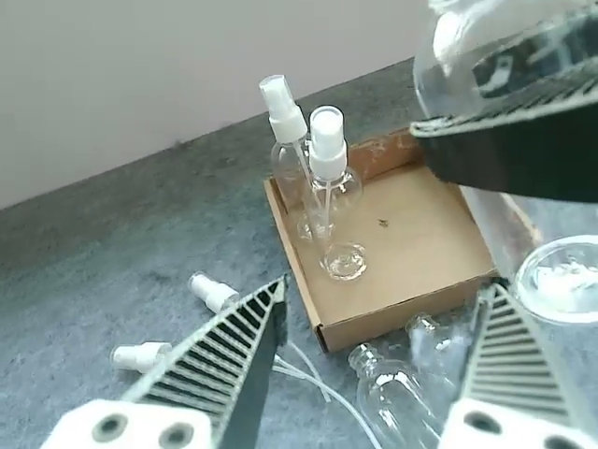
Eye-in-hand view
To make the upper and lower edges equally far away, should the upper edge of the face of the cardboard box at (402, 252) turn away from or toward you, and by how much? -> Turn it 36° toward me
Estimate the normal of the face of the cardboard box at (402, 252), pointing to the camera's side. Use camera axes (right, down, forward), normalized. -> x=-0.19, y=-0.64, z=-0.75
